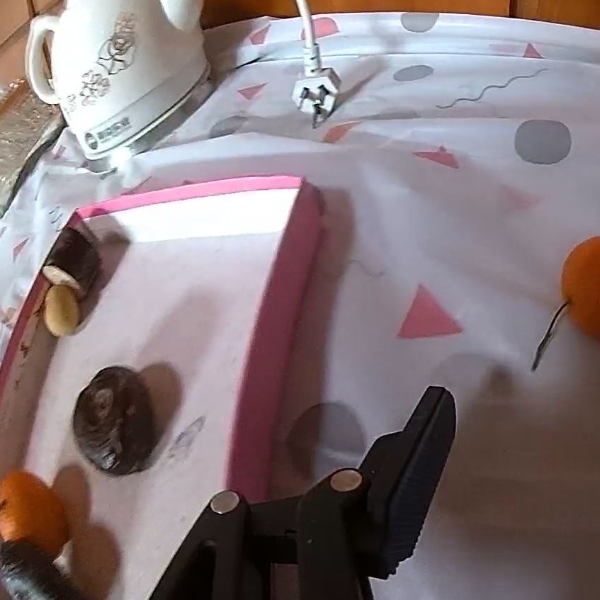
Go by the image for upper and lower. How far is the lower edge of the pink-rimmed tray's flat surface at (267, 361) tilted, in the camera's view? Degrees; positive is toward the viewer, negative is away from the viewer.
-5

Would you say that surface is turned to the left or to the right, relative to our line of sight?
to the right

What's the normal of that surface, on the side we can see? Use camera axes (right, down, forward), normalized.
(0.92, 0.02, -0.38)

